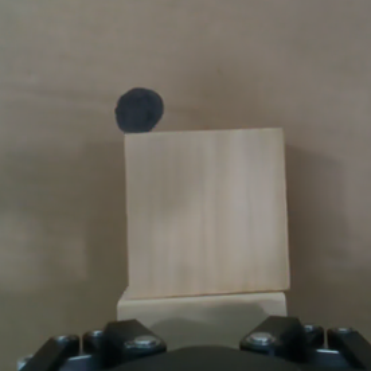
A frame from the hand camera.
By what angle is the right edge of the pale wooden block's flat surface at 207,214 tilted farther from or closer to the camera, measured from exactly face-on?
farther from the camera by 3 deg
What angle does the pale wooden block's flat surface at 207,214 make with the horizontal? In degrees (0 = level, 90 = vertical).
9 deg
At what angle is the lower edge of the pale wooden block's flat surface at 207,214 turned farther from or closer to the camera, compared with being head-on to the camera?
closer to the camera by 5 deg
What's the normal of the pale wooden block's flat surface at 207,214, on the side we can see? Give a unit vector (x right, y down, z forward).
[0.02, -0.14, -0.99]
